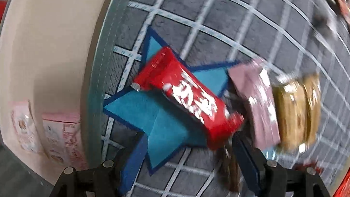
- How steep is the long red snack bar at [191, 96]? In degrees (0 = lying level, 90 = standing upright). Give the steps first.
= Ends: left [150, 59]; right [233, 134]
Axis, right to left (right, down, forward): x=-0.74, y=-0.67, z=-0.07
Up: x=0.00, y=0.22, z=-0.97
Result: 5 deg
